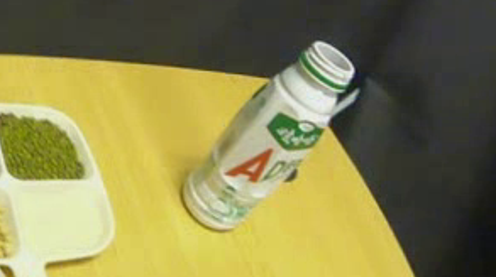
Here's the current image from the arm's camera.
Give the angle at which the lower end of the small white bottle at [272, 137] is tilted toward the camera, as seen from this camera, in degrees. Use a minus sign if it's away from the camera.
-27

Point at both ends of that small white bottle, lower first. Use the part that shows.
[196, 220] and [342, 51]

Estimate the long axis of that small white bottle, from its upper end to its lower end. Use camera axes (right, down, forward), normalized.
(-0.55, 0.70, 0.46)

